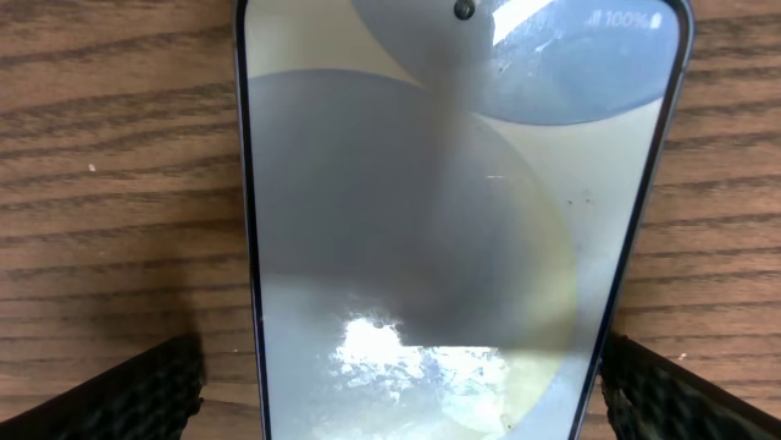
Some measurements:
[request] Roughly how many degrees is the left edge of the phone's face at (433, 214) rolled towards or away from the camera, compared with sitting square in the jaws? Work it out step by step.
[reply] Normal (right, down, forward): [-0.02, 0.34, -0.94]
Line between the fingertips: [1.00, 0.01, 0.00]
Result: away from the camera by 1°
